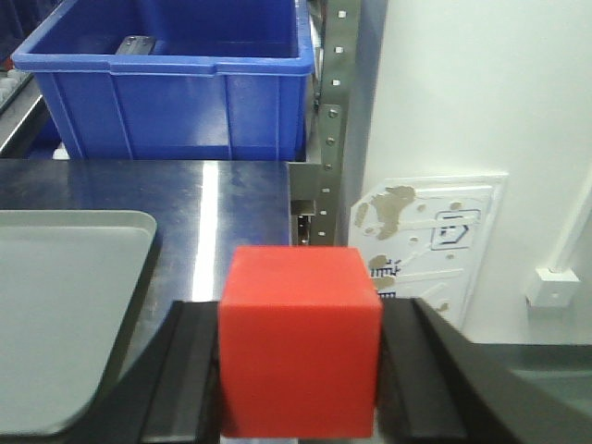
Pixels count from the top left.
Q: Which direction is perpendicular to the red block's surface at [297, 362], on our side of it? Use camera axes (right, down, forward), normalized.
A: x=0.07, y=0.32, z=-0.94
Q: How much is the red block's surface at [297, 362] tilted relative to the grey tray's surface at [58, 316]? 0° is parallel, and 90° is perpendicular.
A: 71°.
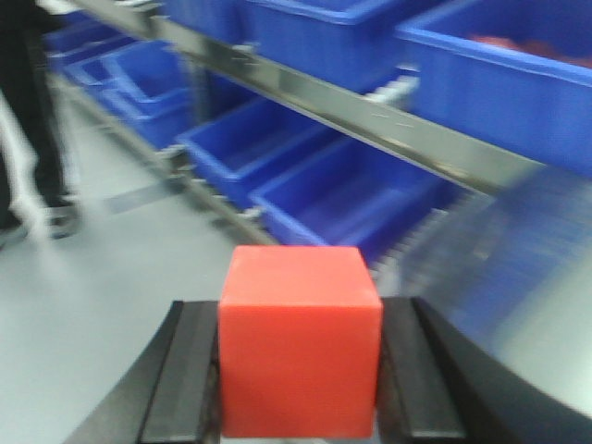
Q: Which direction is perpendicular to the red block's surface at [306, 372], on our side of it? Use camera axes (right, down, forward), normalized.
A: x=0.07, y=0.47, z=-0.88
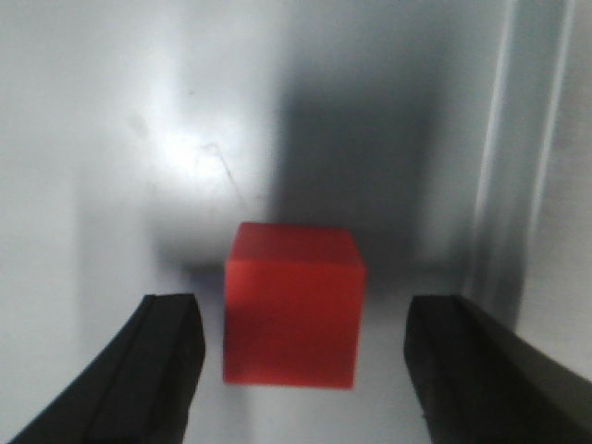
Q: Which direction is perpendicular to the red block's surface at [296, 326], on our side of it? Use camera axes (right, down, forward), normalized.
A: x=0.00, y=0.22, z=-0.98
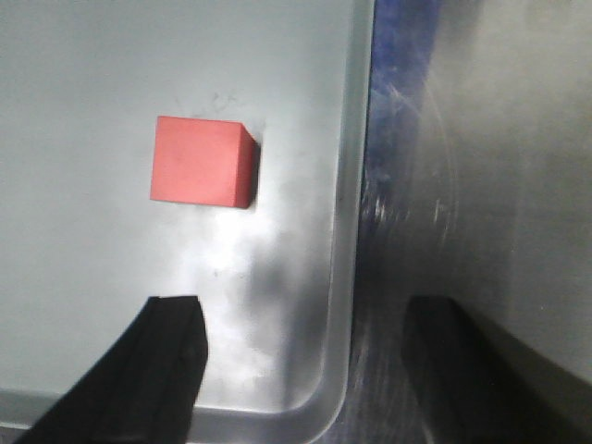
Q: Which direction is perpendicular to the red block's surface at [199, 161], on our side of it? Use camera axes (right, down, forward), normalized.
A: x=-0.05, y=-0.01, z=-1.00
